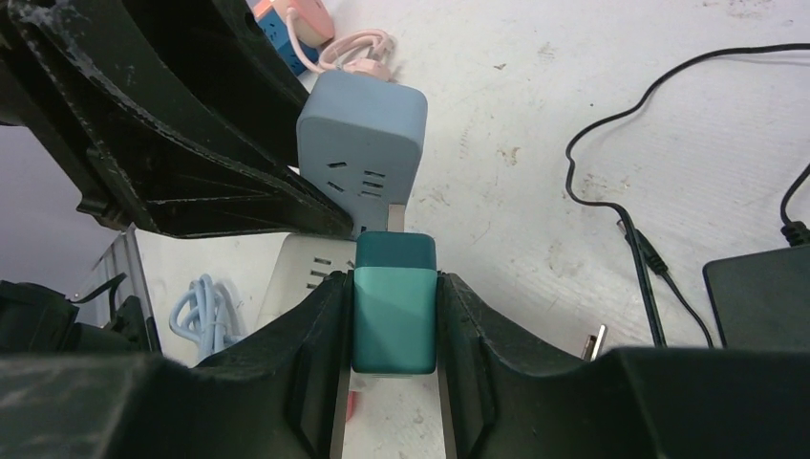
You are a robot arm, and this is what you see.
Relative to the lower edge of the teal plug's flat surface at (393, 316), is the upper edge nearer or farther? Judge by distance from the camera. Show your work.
Normal (right, down, forward): (0.13, -0.38, -0.91)
Result: Farther
